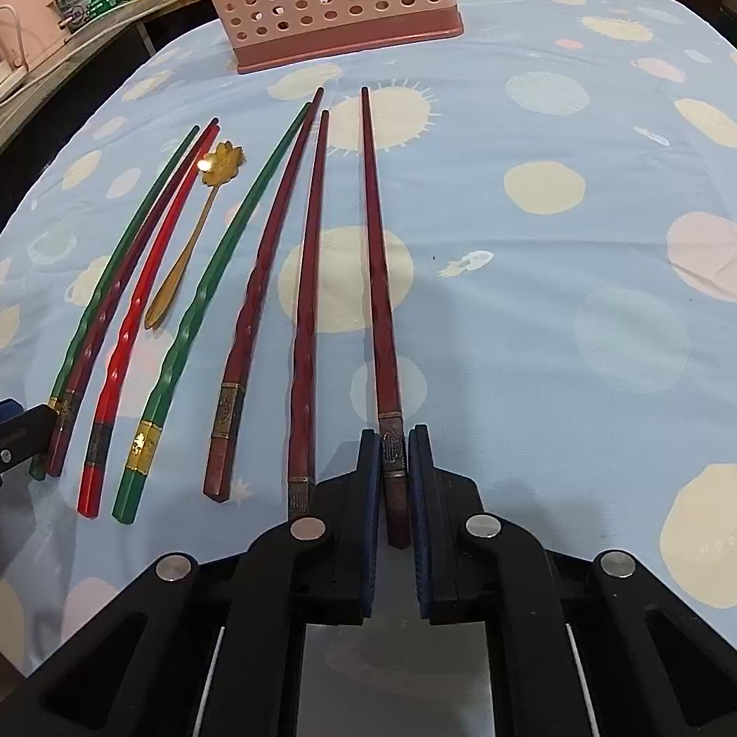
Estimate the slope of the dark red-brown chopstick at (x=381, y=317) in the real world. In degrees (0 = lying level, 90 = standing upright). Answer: 0°.
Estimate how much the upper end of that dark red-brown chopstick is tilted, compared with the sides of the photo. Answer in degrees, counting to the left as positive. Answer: 5
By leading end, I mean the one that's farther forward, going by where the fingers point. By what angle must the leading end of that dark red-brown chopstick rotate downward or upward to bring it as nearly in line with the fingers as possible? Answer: Turn it down by 45°.
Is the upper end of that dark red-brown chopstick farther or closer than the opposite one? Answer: Farther.
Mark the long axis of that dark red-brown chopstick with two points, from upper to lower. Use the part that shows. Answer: (x=364, y=87) and (x=401, y=547)
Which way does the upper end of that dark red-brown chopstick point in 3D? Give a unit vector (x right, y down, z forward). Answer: (-0.06, -0.90, 0.44)
